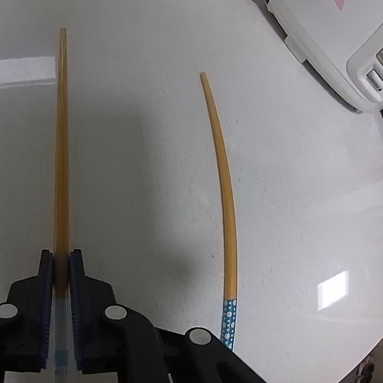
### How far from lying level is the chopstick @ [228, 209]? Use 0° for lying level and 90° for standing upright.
0°.

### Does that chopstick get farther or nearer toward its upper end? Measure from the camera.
Farther.

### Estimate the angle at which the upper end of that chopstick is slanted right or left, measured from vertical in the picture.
Left by 5°.

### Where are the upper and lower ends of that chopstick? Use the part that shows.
[202, 72] and [225, 348]

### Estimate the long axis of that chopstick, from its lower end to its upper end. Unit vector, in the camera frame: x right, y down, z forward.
[-0.09, -0.96, 0.25]

